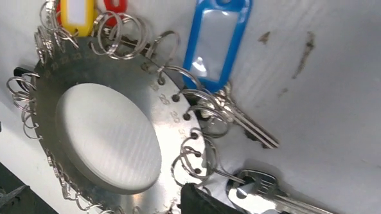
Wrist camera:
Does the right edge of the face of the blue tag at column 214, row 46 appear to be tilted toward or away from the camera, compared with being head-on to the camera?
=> toward
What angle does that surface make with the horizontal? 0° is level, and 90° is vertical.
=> 1°
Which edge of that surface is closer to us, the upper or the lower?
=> upper
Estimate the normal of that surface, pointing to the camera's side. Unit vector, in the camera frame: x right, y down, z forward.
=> x=-0.38, y=0.33, z=-0.86
